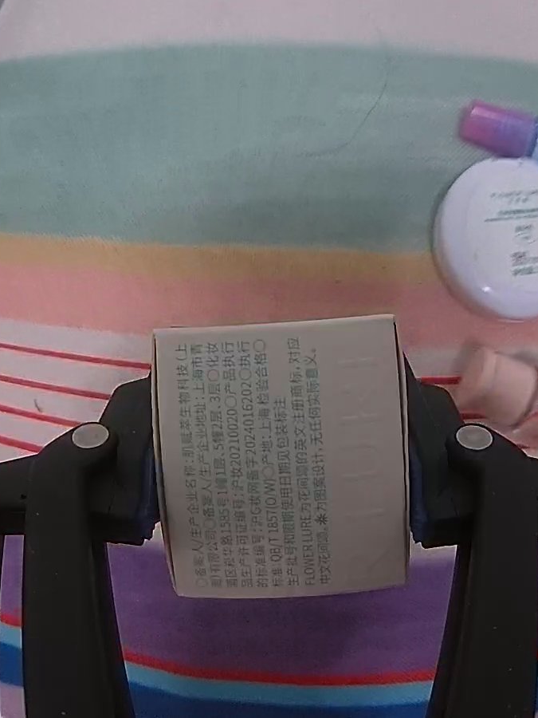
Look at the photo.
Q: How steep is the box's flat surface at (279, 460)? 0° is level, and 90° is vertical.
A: 0°
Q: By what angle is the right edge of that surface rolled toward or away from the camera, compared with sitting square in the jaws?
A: Toward the camera by 4°
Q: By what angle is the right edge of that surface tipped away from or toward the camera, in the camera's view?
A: Toward the camera by 3°
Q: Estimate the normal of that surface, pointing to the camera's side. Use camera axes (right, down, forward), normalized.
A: [-0.08, -0.02, -1.00]
